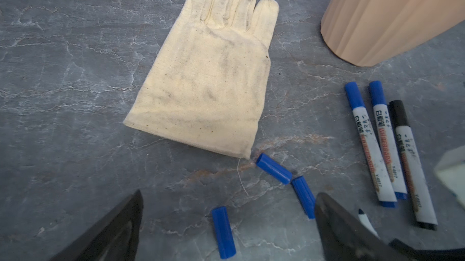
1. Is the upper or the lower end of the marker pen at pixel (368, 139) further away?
the upper end
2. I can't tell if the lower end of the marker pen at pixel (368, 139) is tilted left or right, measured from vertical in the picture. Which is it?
right
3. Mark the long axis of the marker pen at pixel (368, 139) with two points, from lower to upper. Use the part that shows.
(389, 207) and (350, 82)
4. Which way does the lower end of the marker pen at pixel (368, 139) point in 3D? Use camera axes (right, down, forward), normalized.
(0.01, 0.96, -0.28)
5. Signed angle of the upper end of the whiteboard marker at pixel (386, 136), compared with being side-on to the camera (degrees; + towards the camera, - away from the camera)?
-20
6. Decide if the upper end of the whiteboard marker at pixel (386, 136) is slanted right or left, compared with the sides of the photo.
left
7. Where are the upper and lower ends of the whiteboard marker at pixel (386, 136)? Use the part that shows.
(373, 81) and (401, 199)
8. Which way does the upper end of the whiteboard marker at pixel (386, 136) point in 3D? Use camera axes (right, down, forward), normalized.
(0.15, -0.93, 0.33)
